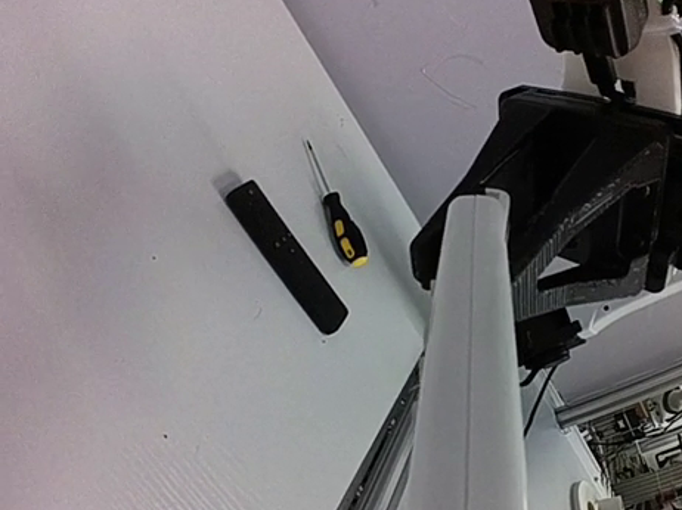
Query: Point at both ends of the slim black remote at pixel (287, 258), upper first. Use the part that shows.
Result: (236, 188) and (339, 328)
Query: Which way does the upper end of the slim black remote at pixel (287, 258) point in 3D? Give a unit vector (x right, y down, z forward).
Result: (-0.58, -0.80, -0.16)
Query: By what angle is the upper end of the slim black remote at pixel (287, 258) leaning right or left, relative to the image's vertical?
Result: left by 36°
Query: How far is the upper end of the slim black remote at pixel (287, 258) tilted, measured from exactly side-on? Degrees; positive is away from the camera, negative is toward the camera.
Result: -6
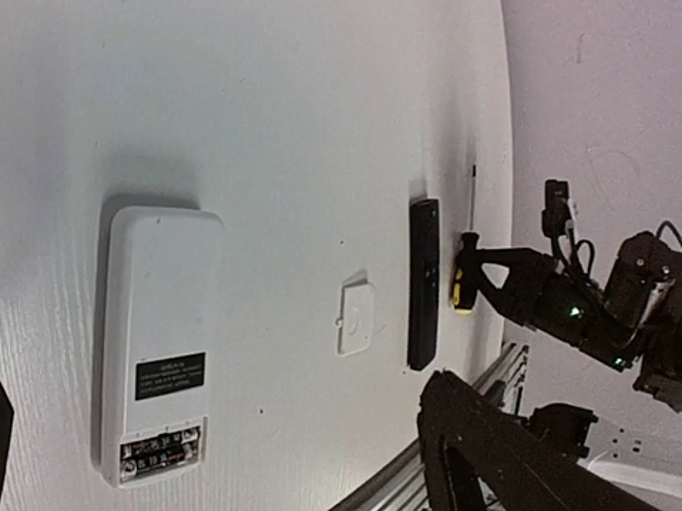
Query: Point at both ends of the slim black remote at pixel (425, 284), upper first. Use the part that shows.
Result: (425, 198) and (420, 370)
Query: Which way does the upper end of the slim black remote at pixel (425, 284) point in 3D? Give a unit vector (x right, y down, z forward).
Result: (-0.02, -0.97, -0.24)
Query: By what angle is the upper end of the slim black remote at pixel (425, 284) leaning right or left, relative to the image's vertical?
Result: right by 2°
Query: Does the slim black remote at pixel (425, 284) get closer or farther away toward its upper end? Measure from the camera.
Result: closer
